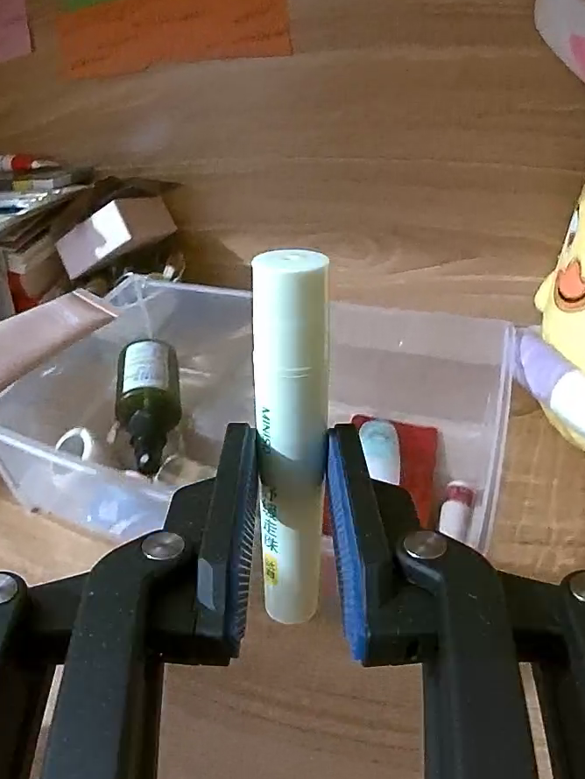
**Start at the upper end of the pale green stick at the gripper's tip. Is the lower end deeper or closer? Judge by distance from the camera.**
Deeper

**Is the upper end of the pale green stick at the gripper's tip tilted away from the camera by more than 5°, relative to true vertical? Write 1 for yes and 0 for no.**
1

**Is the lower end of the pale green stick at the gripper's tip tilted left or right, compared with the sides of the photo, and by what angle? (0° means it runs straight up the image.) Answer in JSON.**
{"direction": "none", "degrees": 0}

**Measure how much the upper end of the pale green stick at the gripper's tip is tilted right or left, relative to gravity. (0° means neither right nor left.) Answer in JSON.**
{"direction": "right", "degrees": 8}

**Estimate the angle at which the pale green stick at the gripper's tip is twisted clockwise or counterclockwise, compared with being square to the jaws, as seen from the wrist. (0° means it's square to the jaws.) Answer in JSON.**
{"direction": "counterclockwise", "degrees": 1}

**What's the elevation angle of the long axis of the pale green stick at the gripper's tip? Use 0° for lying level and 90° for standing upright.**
73°

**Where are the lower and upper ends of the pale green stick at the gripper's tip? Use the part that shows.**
(290, 624) and (290, 249)

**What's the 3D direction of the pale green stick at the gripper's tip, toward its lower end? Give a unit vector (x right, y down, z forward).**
x=0.00, y=0.92, z=0.40

